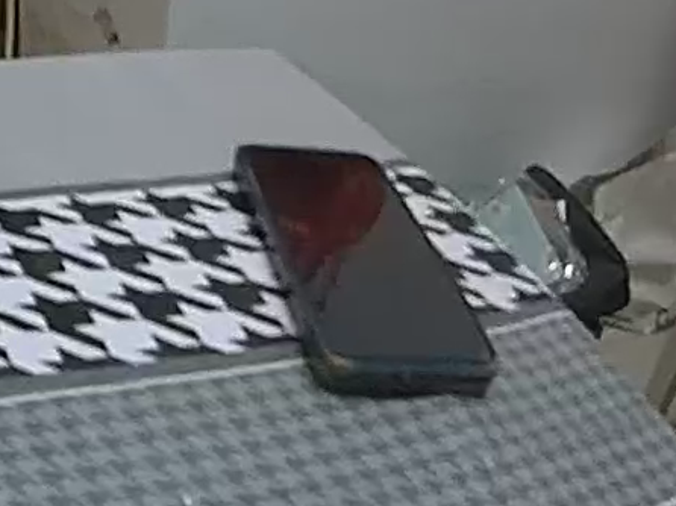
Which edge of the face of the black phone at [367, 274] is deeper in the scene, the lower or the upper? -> Upper
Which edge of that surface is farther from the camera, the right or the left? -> Right
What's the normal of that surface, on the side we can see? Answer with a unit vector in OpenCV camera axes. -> (0.24, -0.84, -0.49)
